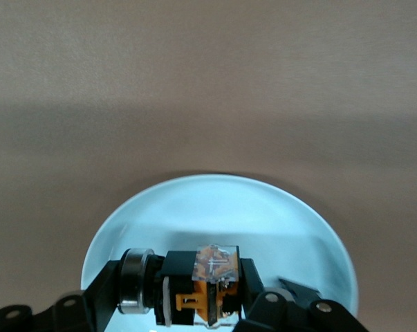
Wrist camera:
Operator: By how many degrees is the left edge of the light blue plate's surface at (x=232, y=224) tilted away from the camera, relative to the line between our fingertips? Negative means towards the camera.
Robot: 4
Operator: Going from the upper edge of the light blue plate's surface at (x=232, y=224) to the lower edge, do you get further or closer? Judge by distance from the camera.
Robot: further
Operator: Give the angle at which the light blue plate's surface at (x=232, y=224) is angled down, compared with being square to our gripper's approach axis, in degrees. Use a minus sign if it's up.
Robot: 10
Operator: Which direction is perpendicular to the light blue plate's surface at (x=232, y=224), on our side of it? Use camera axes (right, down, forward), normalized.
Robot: [-0.03, 0.25, -0.97]
